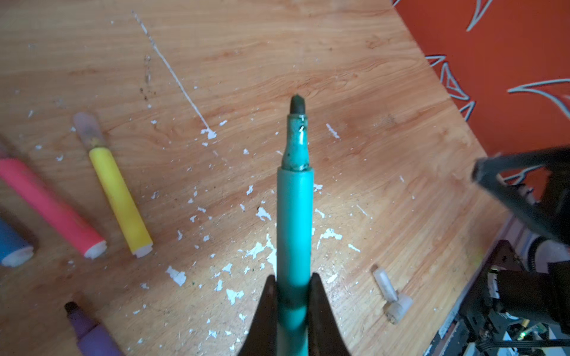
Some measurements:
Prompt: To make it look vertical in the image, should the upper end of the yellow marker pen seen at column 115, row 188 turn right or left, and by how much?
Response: turn it 24 degrees right

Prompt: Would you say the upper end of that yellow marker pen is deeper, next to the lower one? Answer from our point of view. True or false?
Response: true

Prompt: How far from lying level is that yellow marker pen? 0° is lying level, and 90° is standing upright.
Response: 1 degree

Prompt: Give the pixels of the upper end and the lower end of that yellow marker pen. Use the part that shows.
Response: column 81, row 112 and column 145, row 255

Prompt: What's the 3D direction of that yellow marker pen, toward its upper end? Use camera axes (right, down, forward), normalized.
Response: [-0.51, -0.85, 0.10]

